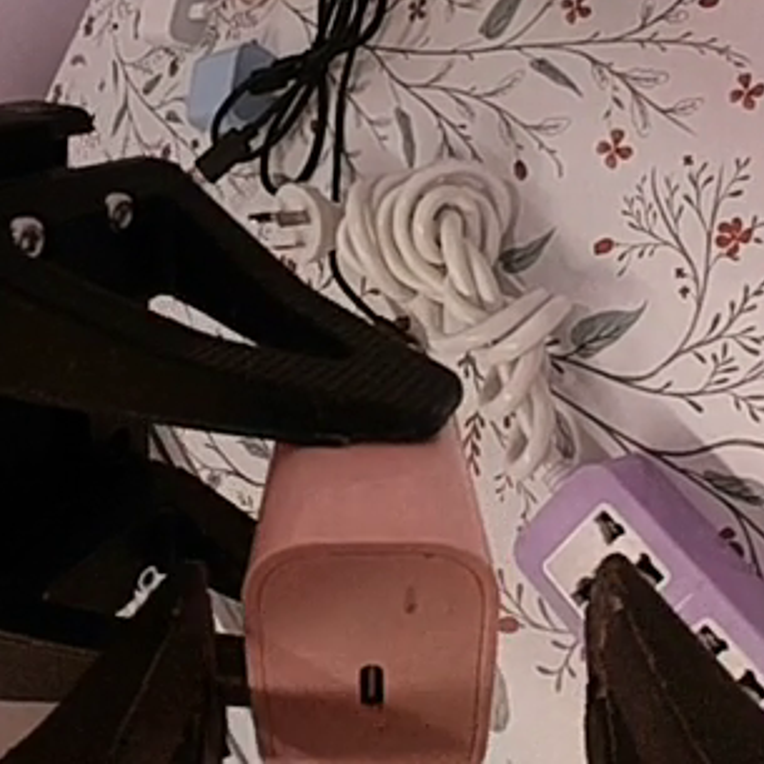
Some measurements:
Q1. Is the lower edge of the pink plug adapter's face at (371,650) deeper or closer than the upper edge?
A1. deeper

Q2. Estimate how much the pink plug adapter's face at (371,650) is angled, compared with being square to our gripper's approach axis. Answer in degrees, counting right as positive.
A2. 0

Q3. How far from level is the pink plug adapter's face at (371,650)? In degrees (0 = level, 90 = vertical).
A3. 49 degrees

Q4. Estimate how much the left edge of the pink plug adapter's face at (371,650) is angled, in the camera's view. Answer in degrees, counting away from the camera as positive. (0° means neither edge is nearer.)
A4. 1

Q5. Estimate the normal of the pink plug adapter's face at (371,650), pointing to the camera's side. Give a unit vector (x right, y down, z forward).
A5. (0.00, 0.40, -0.91)

